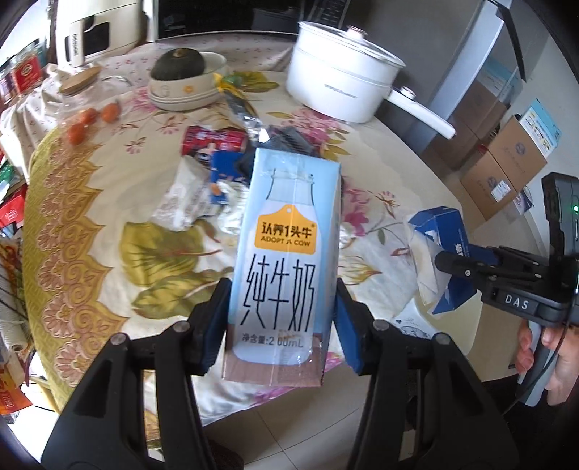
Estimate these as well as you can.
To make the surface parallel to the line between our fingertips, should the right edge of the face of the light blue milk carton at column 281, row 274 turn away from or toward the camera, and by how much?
Turn it toward the camera by 4°.
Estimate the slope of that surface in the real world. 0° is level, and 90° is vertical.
16°.
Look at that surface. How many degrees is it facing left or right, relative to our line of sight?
Right by 5°.
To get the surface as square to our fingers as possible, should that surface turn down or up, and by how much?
Turn it down by 30°.
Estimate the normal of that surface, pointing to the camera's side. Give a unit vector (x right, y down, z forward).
x=0.12, y=-0.22, z=-0.97
